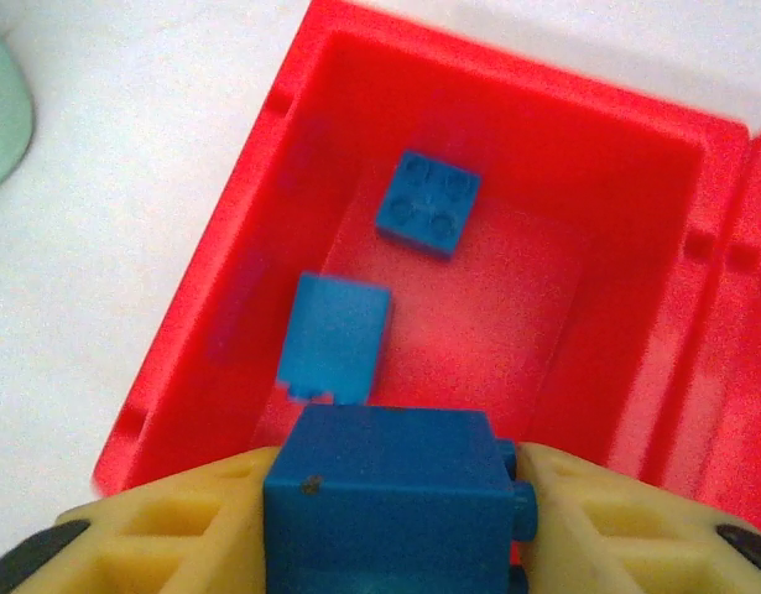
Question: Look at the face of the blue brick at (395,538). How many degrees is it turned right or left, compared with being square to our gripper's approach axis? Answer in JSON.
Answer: {"direction": "left", "degrees": 2}

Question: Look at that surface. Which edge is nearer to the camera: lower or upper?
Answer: Upper

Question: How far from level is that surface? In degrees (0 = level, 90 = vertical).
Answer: 18°

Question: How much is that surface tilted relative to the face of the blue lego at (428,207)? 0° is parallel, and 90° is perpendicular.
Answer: 13°

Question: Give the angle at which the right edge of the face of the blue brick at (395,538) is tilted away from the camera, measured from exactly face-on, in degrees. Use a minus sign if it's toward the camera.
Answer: -2

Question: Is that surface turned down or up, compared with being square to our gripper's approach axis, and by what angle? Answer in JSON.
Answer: {"direction": "up", "degrees": 19}

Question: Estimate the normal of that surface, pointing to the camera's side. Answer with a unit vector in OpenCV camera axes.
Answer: (-0.07, 0.14, -0.99)

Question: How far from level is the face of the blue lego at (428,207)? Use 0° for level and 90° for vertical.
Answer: 5°

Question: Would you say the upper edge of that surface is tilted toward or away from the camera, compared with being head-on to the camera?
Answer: Away

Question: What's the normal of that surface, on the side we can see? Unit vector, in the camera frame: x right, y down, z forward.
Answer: (-0.06, -0.09, -0.99)

